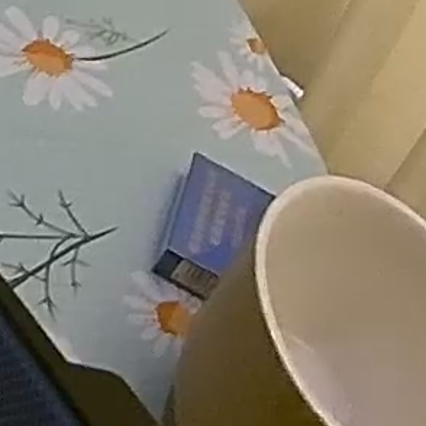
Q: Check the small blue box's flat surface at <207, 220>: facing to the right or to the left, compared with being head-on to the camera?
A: right
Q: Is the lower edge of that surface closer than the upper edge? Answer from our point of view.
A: yes
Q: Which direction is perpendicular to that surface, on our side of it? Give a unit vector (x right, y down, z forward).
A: (0.43, -0.65, -0.63)
